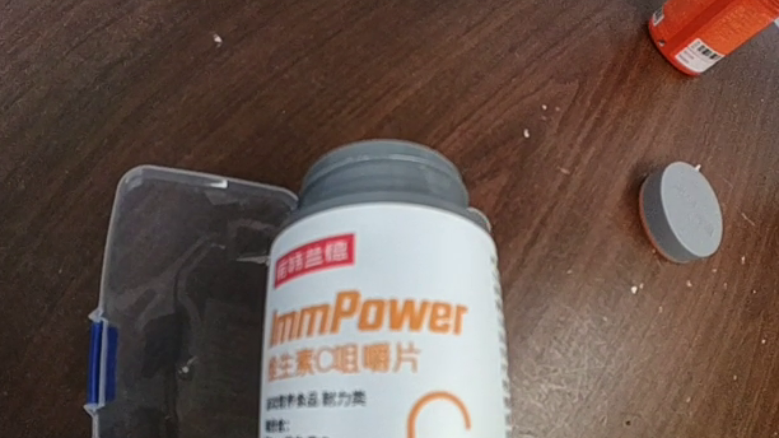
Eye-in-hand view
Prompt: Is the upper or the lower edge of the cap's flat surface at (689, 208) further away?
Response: The upper edge.

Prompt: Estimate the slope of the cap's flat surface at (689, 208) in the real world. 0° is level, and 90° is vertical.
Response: 2°.

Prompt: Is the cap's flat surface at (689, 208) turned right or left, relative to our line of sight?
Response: Right.

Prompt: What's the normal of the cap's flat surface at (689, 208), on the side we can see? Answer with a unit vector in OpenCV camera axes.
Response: x=0.15, y=-0.30, z=-0.94

